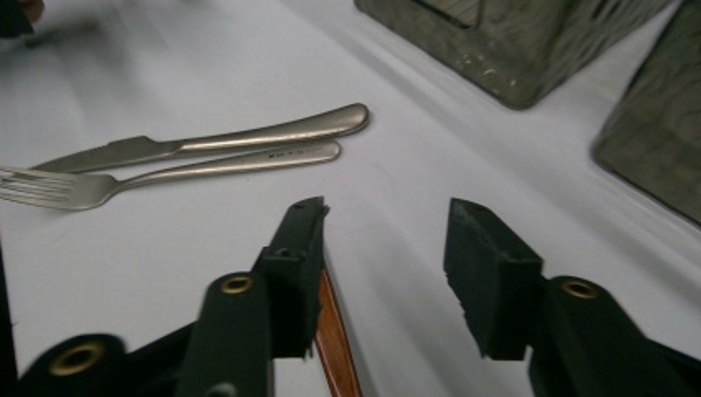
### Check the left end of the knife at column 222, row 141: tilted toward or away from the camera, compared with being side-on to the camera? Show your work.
Ends: left column 33, row 166; right column 369, row 121
Axis, right to left (right, down, forward): (-0.98, 0.10, 0.15)
Result: Away

